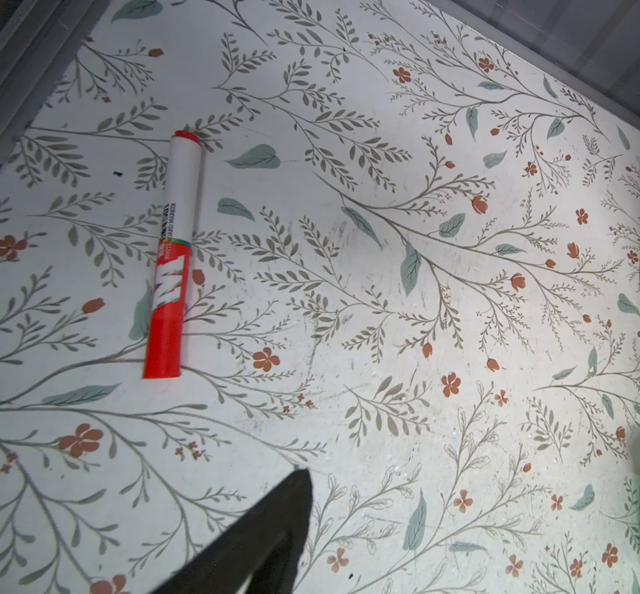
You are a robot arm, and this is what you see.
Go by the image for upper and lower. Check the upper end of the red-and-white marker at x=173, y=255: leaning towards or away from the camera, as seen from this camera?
away from the camera
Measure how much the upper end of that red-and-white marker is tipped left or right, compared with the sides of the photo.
6° right
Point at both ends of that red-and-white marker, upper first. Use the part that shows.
x=187, y=131 and x=160, y=378
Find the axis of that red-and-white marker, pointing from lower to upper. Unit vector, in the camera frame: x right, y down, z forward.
[0.03, -0.98, 0.19]
